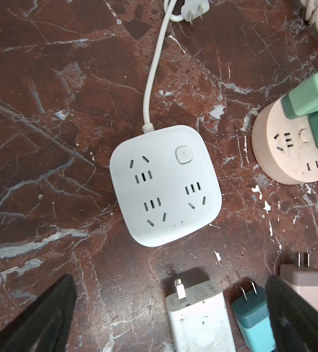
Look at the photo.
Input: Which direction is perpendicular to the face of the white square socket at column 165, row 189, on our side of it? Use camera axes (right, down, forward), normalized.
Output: (0.14, -0.12, -0.98)
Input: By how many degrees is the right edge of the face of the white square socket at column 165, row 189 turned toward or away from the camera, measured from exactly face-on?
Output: Away from the camera by 10 degrees.
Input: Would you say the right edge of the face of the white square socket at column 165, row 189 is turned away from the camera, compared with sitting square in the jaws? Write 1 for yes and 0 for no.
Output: 1
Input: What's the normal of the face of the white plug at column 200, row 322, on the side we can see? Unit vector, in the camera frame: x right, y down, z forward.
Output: (0.14, -0.11, -0.98)
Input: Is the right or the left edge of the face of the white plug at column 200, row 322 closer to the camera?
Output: The left edge.
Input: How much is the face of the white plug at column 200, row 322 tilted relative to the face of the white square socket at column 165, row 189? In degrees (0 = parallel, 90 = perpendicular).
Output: 0 degrees.
